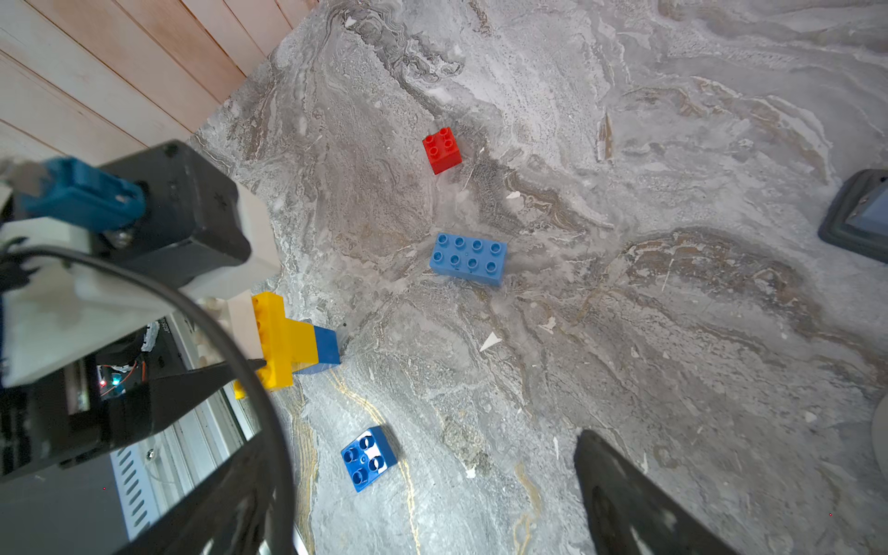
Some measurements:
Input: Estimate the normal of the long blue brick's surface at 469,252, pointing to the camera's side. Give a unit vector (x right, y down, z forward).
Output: x=-0.25, y=-0.31, z=-0.92
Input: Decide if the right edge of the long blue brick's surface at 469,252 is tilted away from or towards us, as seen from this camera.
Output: Towards us.
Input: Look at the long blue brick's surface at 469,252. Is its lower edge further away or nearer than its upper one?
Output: Nearer.
